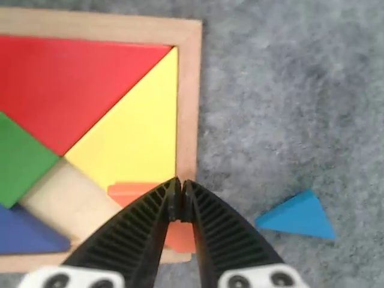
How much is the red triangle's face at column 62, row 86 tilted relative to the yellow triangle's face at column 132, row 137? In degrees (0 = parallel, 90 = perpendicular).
1°
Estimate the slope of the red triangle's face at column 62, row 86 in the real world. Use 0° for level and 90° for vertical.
1°
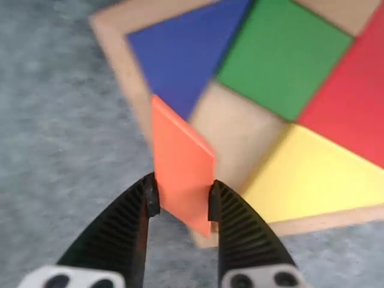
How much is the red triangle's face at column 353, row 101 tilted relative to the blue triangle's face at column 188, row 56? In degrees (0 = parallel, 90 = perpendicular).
3°
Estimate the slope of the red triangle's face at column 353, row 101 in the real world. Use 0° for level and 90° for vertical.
2°
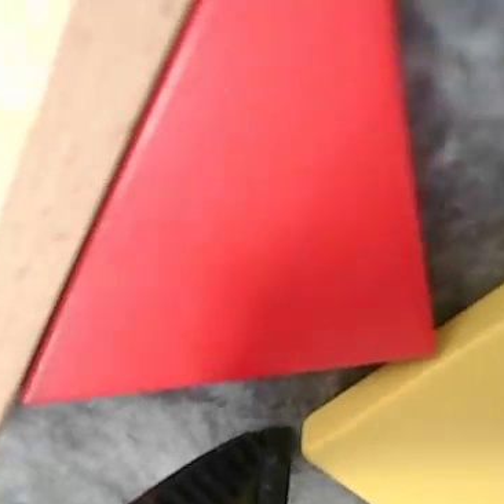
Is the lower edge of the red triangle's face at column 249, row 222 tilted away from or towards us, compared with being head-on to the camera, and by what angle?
away by 28°
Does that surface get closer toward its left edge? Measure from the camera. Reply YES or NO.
NO
